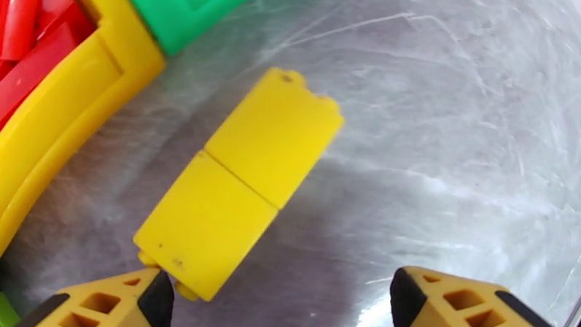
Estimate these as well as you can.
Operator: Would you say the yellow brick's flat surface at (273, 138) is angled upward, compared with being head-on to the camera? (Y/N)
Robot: Y
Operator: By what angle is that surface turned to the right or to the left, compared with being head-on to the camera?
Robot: 5° to the right.
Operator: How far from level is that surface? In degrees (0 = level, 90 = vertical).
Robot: 1°.
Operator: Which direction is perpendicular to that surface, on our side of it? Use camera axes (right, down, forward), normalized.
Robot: x=0.14, y=-0.14, z=-0.98
